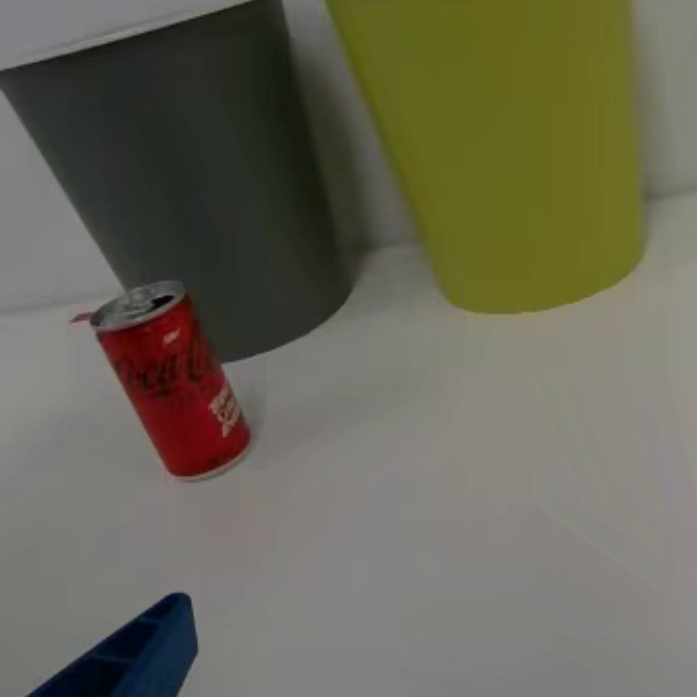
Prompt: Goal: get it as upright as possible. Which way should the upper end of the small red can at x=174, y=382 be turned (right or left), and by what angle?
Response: 0°

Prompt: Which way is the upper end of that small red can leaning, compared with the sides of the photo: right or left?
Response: left

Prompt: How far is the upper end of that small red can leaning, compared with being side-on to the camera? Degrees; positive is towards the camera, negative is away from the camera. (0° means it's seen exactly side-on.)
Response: 23

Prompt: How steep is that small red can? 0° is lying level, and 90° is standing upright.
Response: 90°

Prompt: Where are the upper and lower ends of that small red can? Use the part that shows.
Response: x=129, y=290 and x=218, y=471

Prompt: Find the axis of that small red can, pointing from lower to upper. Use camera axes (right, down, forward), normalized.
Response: x=-0.30, y=-0.86, z=-0.41

